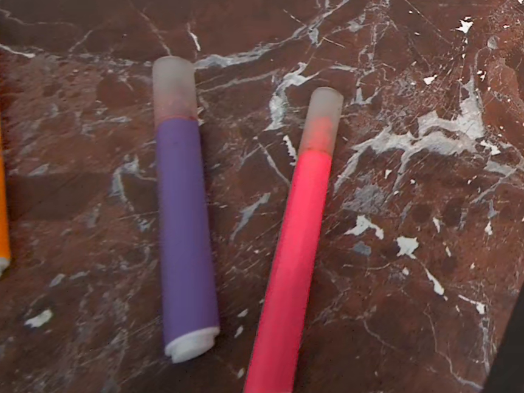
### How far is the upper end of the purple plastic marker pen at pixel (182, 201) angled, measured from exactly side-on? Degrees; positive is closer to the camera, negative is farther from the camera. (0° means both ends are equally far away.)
-28

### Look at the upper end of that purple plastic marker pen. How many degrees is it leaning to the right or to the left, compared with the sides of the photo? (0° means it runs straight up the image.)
Left by 5°

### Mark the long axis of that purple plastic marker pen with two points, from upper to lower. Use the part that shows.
(170, 56) and (195, 356)

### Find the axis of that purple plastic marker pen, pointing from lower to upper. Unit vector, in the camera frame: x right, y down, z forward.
(-0.20, -0.88, 0.43)

